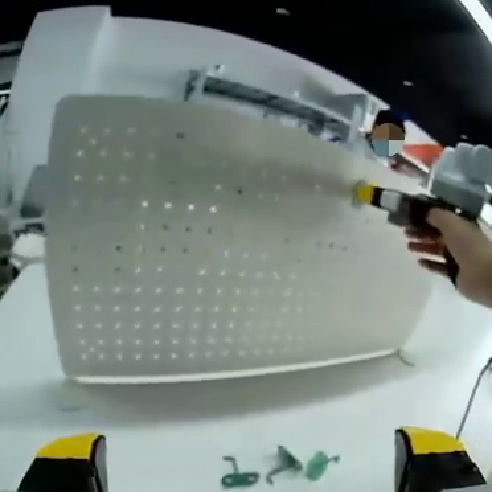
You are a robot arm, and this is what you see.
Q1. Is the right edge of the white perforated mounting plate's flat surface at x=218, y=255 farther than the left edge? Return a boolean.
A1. true

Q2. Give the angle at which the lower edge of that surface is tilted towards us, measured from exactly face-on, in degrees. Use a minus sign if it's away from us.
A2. -21

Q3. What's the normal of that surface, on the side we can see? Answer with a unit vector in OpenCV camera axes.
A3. (0.34, 0.32, -0.88)

